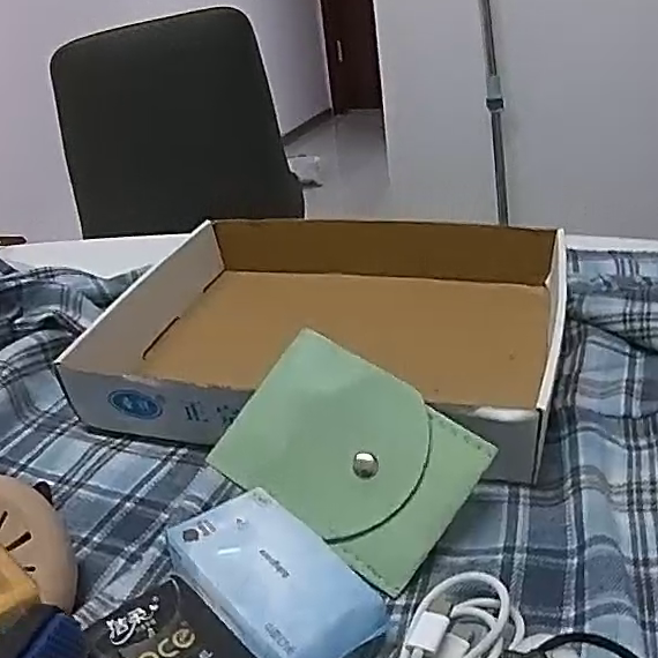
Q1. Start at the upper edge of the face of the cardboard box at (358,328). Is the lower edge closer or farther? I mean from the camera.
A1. closer

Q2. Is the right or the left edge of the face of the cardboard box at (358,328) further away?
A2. left

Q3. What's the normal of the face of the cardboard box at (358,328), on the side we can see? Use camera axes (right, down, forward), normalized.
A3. x=-0.12, y=-0.85, z=-0.52

